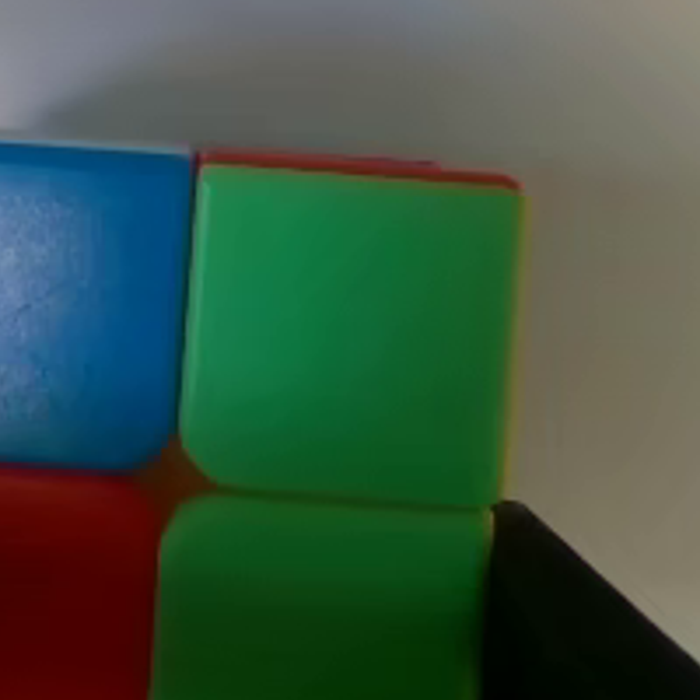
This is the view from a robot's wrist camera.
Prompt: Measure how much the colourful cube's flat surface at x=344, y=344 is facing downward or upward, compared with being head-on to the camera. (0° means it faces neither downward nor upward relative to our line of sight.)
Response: Downward by 8°.

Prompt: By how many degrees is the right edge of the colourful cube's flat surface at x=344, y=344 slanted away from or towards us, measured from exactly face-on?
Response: Away from us by 9°.

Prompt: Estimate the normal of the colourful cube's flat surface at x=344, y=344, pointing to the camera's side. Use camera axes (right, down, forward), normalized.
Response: (0.16, 0.14, -0.98)

